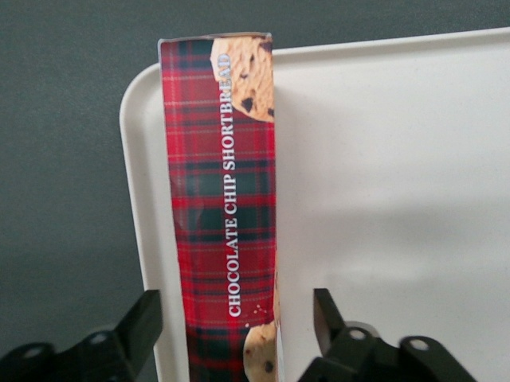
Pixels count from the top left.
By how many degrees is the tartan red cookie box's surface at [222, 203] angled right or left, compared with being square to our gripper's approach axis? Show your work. Normal (right, down, forward): (0.00, 0.10, -1.00)
Fingers: (0.00, -0.15, 0.99)
Result: 0 deg
